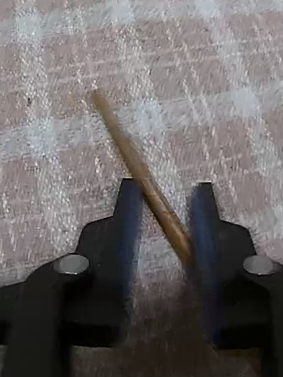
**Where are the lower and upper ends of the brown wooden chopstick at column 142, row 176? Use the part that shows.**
column 193, row 260 and column 94, row 90

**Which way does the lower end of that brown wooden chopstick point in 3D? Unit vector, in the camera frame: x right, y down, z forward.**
(0.49, 0.86, -0.17)

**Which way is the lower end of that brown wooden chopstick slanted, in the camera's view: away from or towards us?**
Towards.

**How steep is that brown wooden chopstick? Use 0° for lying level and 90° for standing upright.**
2 degrees.

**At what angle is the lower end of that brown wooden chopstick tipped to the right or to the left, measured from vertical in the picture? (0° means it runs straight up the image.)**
Right by 30 degrees.

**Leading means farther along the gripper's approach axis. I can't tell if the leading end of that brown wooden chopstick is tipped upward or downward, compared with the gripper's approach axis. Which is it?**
Up.

